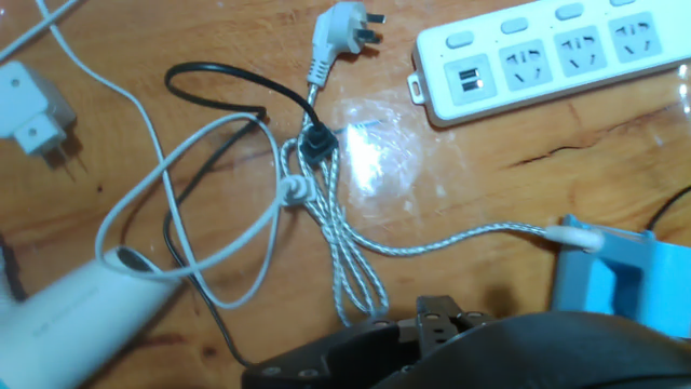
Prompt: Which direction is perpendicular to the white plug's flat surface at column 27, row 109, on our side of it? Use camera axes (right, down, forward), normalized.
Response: x=0.08, y=-0.06, z=-1.00

